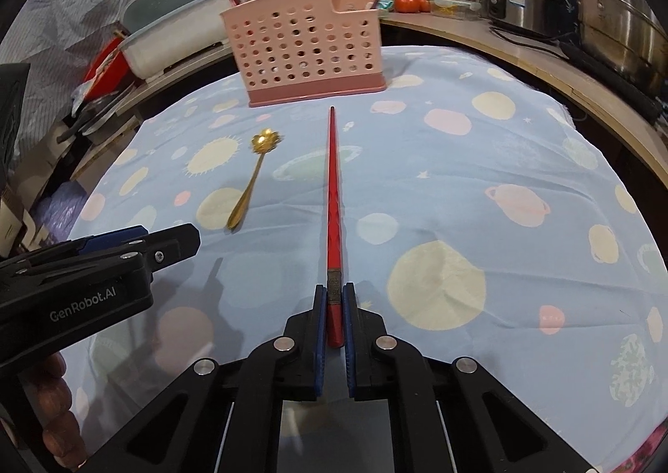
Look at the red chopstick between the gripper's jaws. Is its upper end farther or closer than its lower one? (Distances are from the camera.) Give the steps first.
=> Ends: upper (332, 106); lower (335, 347)
Axis, lower to upper (right, down, forward): x=-0.01, y=-0.78, z=0.62
Result: Farther
